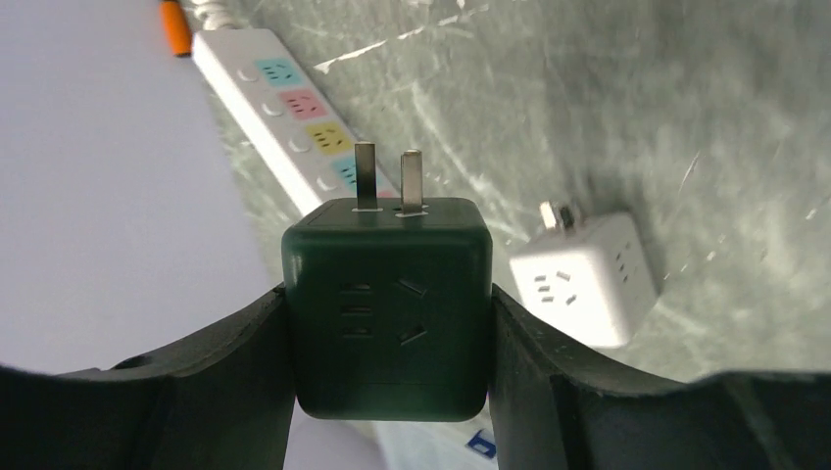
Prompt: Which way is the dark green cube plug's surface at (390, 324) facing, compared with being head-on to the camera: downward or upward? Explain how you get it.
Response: Normal (right, down, forward): (-0.06, 0.23, -0.97)
Result: down

